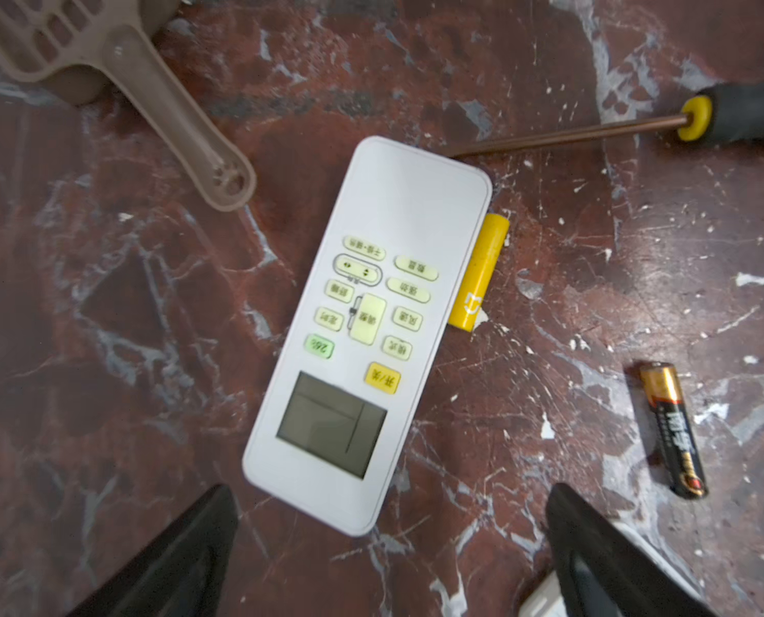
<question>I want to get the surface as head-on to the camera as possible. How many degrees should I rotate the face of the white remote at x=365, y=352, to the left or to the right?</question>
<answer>turn it to the right by 13 degrees</answer>
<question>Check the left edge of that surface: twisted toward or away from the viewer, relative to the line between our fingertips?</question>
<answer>away from the viewer</answer>
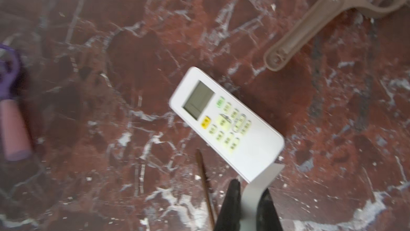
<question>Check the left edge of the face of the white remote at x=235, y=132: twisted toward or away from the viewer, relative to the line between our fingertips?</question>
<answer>away from the viewer</answer>
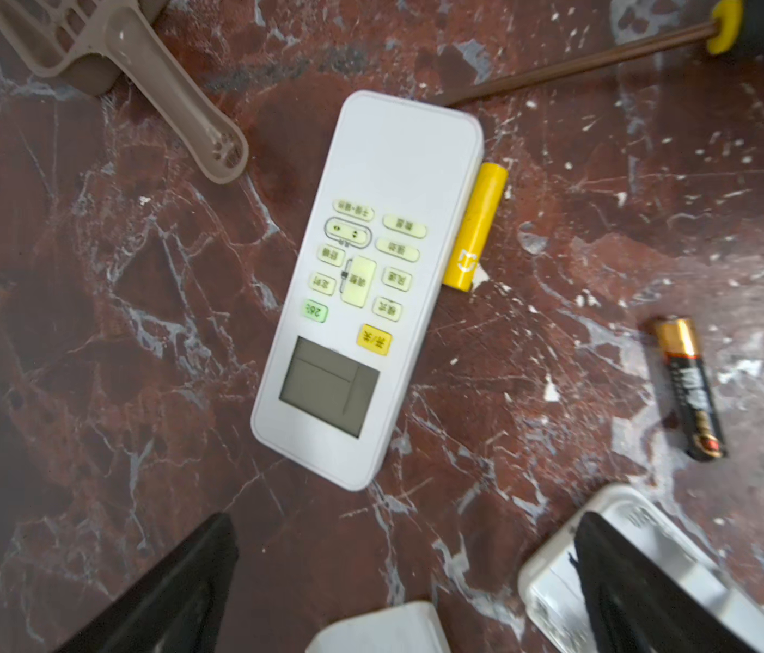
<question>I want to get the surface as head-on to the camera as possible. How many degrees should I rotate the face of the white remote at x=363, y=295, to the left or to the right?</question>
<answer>turn it to the right by 22 degrees</answer>
